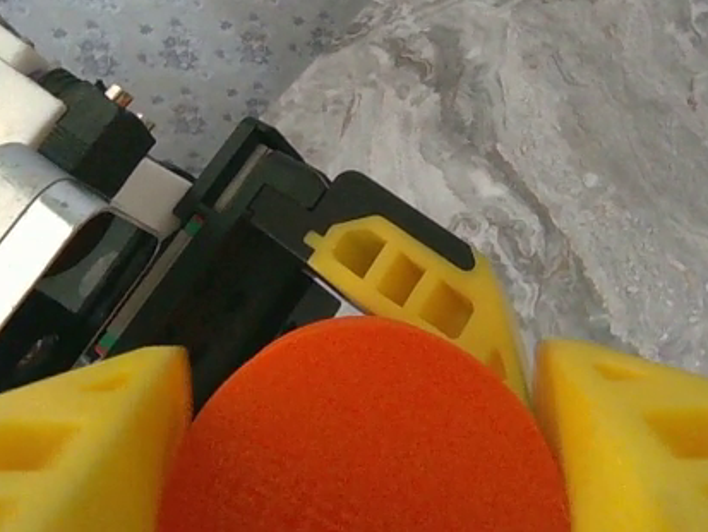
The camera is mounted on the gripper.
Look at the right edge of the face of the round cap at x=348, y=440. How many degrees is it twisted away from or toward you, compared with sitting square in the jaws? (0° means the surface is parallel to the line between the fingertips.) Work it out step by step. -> Normal (right, down, forward): [-0.04, -0.28, -0.96]
Line between the fingertips: [1.00, -0.02, -0.01]
Result: Toward by 1°.
